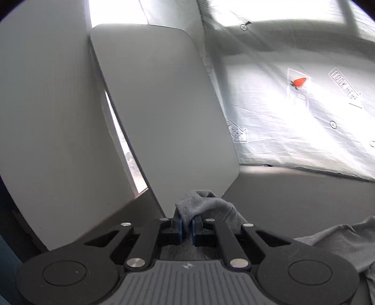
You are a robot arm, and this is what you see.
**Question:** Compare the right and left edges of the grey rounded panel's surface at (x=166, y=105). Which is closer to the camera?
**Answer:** Left

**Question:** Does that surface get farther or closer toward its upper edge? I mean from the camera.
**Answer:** Farther

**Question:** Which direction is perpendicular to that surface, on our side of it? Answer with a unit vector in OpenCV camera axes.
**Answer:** (0.68, -0.15, -0.72)

